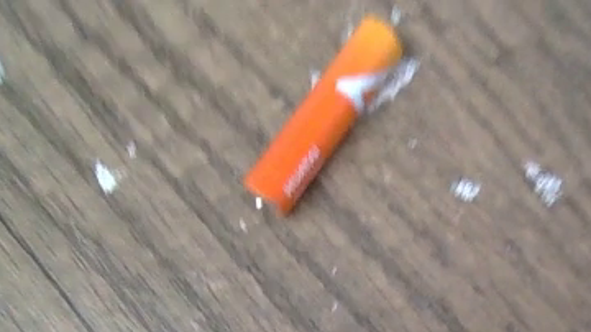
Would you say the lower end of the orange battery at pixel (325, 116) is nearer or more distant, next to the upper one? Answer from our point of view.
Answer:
Nearer.
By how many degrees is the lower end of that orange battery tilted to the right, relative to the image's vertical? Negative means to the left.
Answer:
-35
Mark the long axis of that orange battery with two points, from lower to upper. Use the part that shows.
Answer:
(265, 202) and (389, 24)
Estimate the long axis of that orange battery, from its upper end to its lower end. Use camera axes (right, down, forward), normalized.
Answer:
[-0.58, 0.79, -0.21]
